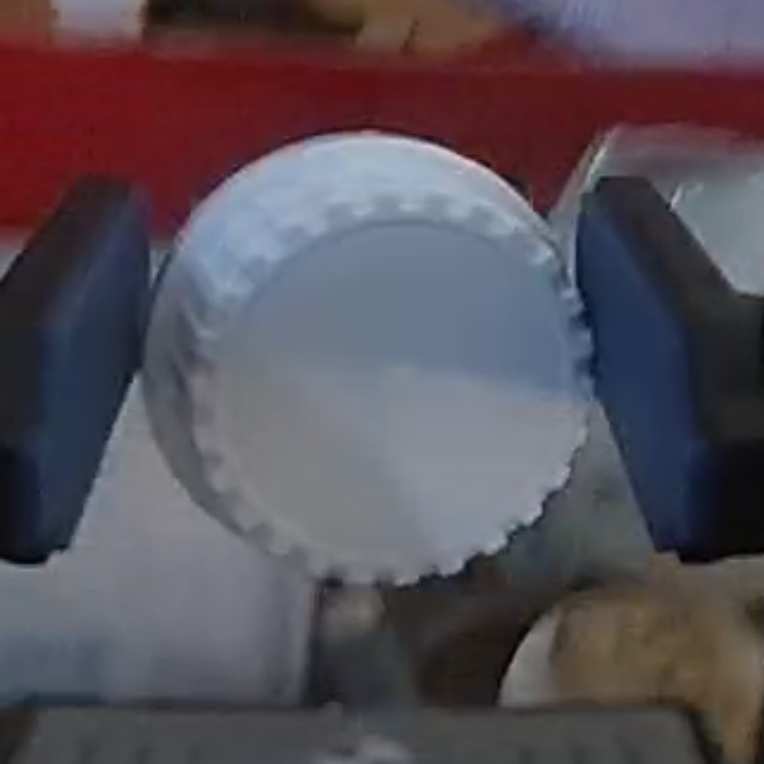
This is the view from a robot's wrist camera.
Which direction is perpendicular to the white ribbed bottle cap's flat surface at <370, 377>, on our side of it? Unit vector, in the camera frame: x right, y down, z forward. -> [0.11, 0.35, -0.93]
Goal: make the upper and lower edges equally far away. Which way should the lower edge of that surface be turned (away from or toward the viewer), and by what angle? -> Turn it 21 degrees toward the viewer
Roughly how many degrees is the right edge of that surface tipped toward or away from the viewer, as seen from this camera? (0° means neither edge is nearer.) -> 6 degrees away
